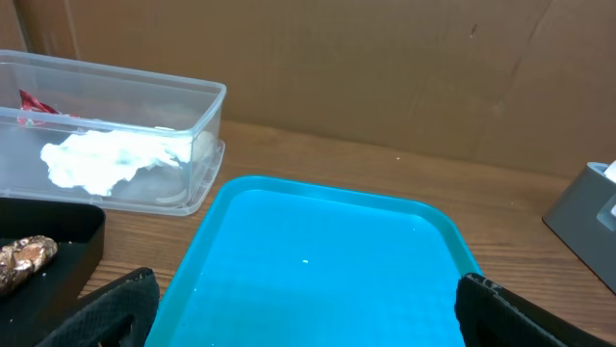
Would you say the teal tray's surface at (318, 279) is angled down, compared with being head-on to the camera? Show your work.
Normal (right, down, forward): x=0.16, y=-0.85, z=-0.51
Result: nope
